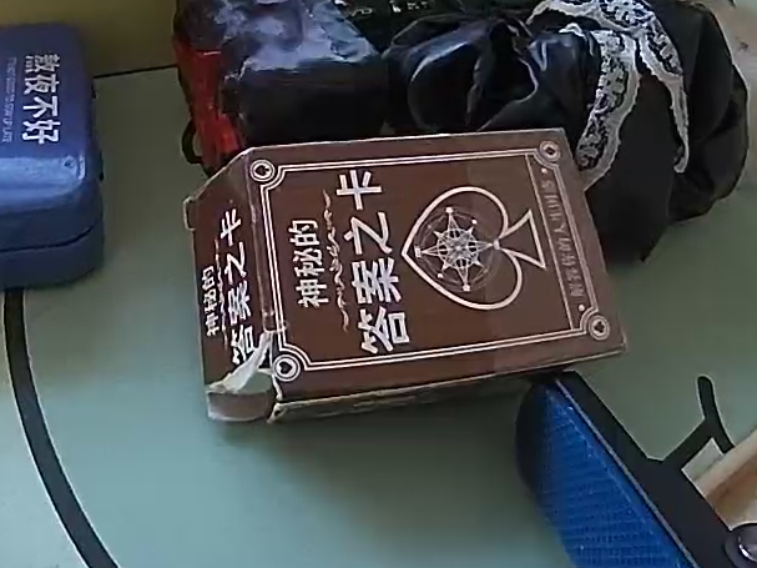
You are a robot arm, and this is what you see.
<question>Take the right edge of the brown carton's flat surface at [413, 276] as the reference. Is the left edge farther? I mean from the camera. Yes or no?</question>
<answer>No.</answer>
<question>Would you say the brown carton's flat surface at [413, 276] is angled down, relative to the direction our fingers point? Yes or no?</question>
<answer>No.</answer>
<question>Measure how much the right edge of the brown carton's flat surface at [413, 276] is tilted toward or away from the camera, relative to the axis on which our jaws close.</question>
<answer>2° toward the camera.</answer>
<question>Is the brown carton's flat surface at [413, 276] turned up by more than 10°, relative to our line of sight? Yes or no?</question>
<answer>Yes.</answer>
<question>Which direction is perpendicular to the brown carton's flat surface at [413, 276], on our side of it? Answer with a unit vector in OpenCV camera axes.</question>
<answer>(0.19, -0.35, -0.92)</answer>
